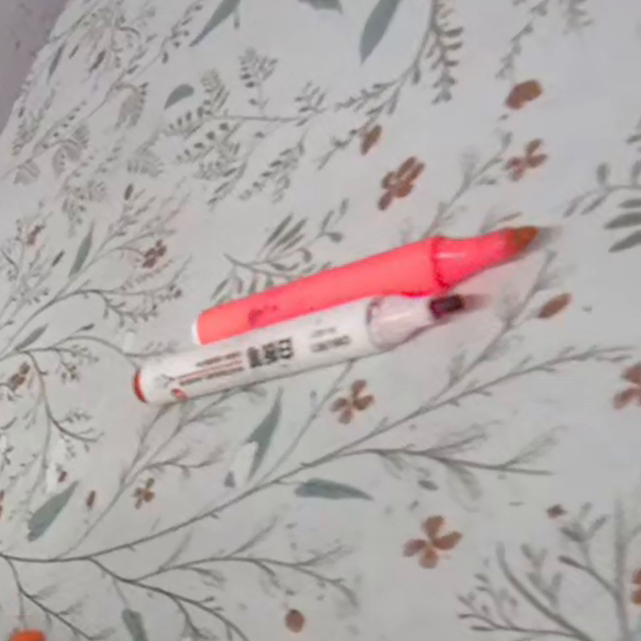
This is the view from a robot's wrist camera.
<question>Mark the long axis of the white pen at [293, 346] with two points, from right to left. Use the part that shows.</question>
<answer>[472, 298] and [133, 389]</answer>
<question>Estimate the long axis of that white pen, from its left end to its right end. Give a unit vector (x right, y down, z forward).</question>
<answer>(0.79, -0.17, -0.59)</answer>
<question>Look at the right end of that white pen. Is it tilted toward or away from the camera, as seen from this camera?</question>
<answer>toward</answer>
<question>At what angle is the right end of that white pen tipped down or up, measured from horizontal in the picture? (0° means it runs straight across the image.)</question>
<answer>15 degrees up</answer>
